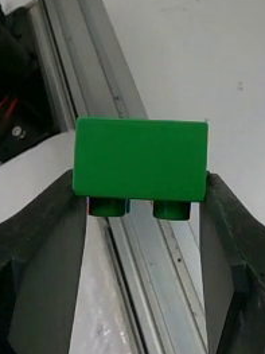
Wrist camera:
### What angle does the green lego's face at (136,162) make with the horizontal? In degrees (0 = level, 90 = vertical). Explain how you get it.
Normal (right, down, forward): (-0.07, -0.07, -0.99)
Up: (-0.45, -0.41, -0.79)
Result: 32°

